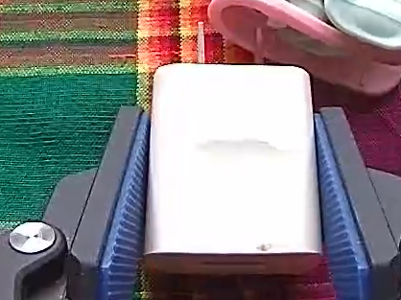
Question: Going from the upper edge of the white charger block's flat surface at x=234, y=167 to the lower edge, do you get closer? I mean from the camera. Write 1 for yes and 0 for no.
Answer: 1

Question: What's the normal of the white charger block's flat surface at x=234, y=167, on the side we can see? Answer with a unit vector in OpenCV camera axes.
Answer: x=-0.03, y=-0.37, z=-0.93

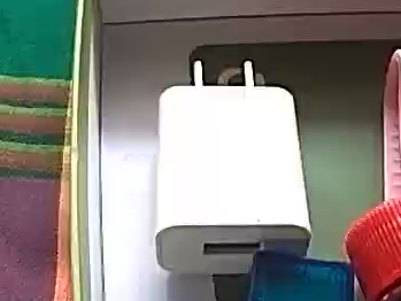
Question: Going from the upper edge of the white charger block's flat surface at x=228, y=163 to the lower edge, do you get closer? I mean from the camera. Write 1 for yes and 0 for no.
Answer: 1

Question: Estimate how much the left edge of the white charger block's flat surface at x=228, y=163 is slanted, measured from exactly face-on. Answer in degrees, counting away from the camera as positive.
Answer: -4

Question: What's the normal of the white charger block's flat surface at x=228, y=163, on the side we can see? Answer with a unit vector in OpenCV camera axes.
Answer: x=0.02, y=-0.63, z=-0.78

